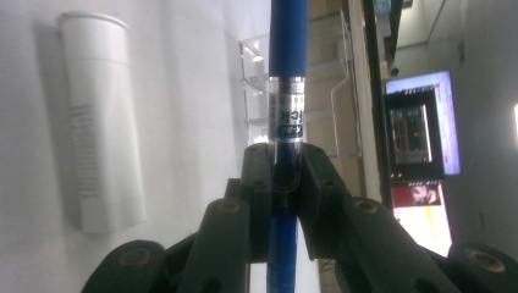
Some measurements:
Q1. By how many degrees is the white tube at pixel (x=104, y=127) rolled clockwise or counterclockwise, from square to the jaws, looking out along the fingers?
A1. Counterclockwise by 3°.

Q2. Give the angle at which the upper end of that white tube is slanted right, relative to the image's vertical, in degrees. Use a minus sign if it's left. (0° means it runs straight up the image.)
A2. -5

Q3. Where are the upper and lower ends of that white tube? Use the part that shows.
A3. (x=95, y=13) and (x=113, y=232)

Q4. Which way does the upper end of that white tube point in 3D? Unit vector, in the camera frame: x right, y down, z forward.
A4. x=-0.04, y=-1.00, z=-0.07

